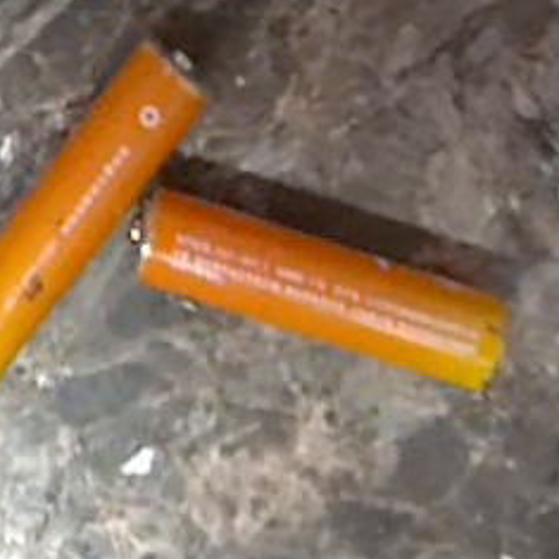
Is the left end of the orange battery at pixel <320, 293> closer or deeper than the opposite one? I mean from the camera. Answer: closer
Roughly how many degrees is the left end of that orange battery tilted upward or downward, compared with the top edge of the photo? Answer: upward by 18°
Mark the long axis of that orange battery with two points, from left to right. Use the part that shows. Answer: <144, 234> and <504, 355>
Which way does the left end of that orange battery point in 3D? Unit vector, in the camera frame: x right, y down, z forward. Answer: (-0.95, -0.27, -0.15)
